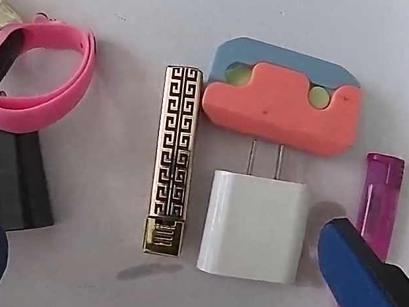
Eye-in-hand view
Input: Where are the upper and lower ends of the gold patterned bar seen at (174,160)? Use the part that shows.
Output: (186,66) and (160,255)
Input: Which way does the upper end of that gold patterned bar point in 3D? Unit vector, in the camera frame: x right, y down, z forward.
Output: [0.13, -0.99, 0.06]
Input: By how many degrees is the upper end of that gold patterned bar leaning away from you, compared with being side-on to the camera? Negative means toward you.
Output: 2
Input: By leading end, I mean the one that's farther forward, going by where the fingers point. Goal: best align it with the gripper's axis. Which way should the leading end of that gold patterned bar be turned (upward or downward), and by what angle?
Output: Turn it 67° downward
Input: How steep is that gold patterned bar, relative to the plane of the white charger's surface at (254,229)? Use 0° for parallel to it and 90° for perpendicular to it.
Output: 0°
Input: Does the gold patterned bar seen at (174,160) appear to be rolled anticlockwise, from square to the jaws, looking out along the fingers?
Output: No
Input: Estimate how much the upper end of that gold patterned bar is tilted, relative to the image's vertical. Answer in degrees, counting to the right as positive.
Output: 8
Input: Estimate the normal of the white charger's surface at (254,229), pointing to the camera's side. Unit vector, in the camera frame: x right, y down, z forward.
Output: [0.03, -0.05, -1.00]
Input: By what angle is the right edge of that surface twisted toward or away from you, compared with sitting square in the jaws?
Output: 5° toward me
